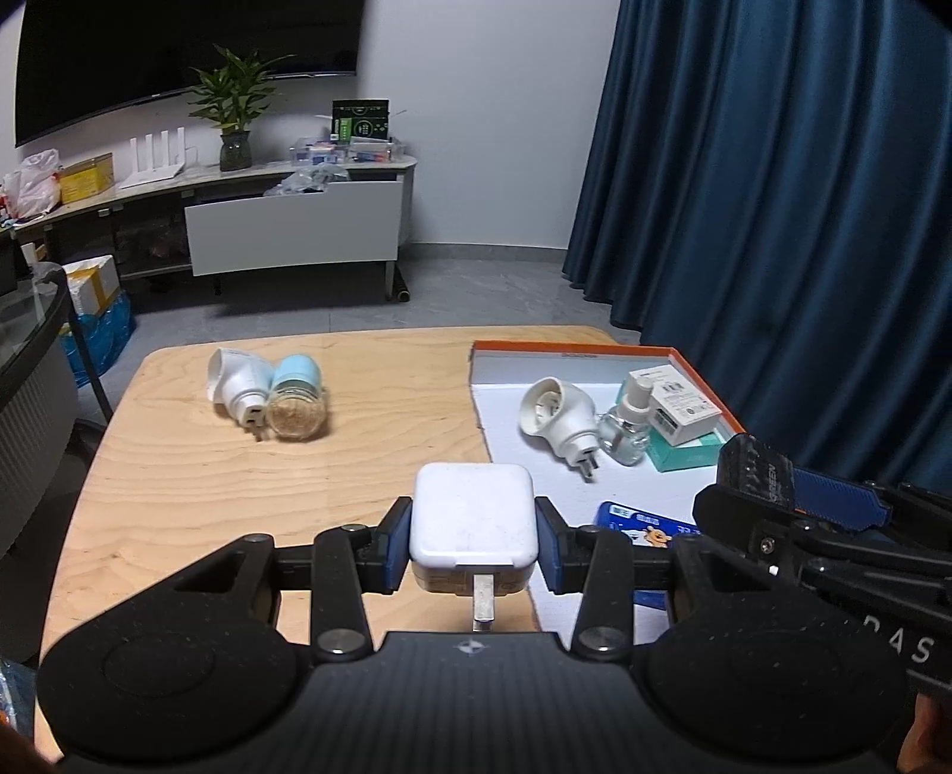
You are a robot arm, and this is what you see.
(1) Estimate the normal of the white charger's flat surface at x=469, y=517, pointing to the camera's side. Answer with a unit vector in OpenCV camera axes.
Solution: [0.01, -0.77, -0.64]
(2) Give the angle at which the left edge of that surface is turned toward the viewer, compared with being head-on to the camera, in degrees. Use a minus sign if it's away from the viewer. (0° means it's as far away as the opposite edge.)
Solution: 0
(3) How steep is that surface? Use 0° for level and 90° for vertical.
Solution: 8 degrees
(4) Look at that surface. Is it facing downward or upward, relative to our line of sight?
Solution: Up
